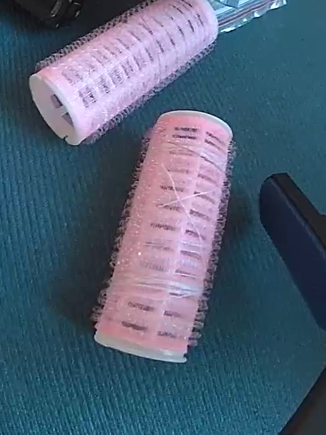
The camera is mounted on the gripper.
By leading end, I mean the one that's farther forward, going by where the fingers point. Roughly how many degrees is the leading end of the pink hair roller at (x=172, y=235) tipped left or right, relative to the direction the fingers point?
19° right
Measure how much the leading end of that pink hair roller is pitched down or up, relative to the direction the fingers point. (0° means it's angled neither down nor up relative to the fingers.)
37° up
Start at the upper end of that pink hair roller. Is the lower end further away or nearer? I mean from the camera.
nearer
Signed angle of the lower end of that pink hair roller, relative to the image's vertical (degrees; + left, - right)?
13
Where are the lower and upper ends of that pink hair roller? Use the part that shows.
(x=141, y=356) and (x=196, y=111)
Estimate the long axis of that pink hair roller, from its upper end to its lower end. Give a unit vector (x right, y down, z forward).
(-0.20, 0.94, -0.28)
